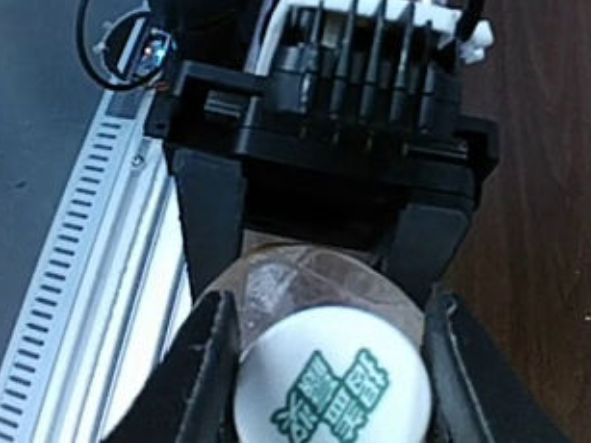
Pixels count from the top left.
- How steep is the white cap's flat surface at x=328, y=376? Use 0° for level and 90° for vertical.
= 14 degrees
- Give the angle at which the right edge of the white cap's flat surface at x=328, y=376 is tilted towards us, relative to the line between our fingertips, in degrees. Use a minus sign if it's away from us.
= 2
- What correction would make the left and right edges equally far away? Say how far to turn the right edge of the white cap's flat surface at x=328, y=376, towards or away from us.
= turn it 3 degrees away from us
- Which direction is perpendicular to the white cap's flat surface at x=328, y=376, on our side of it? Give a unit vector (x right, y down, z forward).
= (-0.09, -0.20, -0.98)
